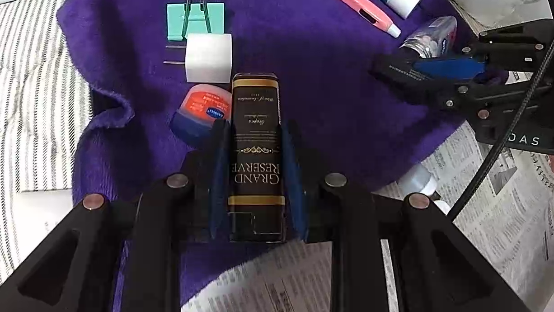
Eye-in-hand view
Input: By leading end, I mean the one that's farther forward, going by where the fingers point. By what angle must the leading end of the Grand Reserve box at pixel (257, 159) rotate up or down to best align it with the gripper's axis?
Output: Turn it 40° down
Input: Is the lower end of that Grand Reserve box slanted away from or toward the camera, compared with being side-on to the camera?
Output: Toward the camera
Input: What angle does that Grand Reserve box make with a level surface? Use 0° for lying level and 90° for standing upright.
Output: 1°
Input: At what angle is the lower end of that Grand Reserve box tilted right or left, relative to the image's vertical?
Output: 1° right
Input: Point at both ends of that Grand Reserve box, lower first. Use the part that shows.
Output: (258, 243) and (256, 73)
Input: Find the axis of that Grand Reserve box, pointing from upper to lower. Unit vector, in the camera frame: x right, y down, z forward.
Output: (0.04, 0.97, -0.24)
